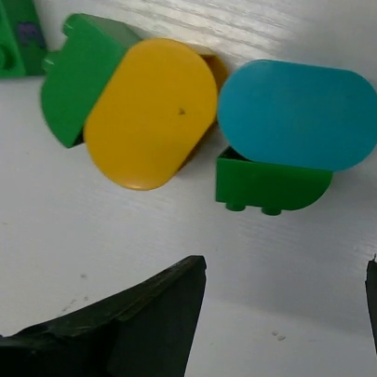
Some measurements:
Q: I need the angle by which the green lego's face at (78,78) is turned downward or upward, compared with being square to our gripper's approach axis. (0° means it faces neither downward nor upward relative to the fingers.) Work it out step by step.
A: Normal (right, down, forward): x=-0.32, y=0.29, z=-0.90
Fingers: x=0.20, y=-0.70, z=0.68
Result: 28 degrees up
